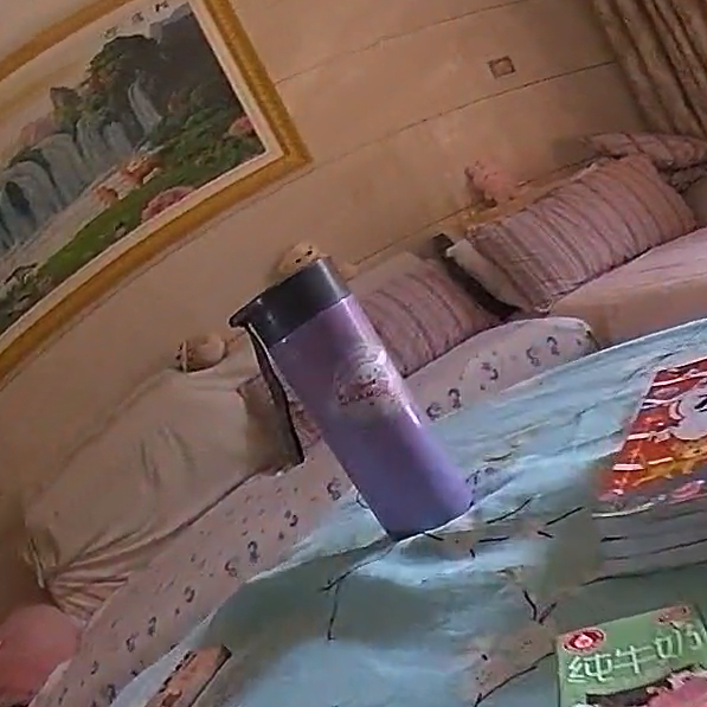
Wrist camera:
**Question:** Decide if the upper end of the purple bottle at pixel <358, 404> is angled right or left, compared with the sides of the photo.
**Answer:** left

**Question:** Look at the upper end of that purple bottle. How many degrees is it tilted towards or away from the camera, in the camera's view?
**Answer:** towards by 5°

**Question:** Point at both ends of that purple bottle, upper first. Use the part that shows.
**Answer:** <281, 278> and <439, 530>

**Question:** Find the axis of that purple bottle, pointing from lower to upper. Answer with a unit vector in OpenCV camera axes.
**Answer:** [-0.53, -0.85, -0.02]

